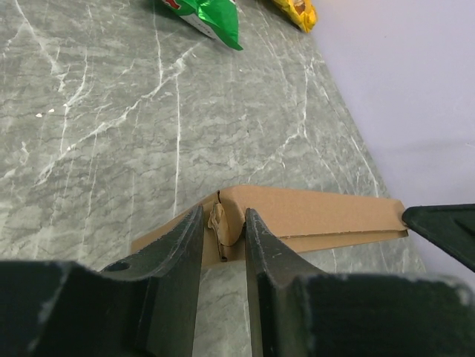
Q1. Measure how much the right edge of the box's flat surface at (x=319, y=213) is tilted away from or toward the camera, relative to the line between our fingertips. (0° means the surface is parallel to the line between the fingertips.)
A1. away by 31 degrees

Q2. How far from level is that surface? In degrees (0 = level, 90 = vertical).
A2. 8 degrees

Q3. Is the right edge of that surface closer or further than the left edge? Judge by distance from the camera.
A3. further

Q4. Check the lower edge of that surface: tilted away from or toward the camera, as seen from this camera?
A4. toward

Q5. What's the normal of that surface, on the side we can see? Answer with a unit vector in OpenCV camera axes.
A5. [0.52, -0.50, -0.69]

